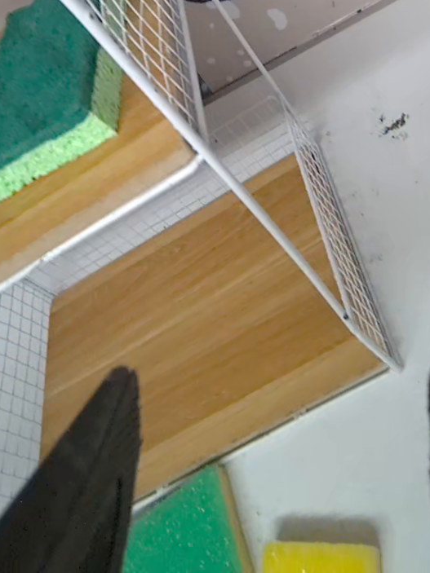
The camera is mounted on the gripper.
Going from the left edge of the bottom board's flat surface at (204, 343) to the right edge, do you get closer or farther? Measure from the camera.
Closer
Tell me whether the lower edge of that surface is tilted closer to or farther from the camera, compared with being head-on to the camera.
Closer to the camera
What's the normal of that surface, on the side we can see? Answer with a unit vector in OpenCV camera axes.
x=-0.53, y=-0.38, z=-0.76
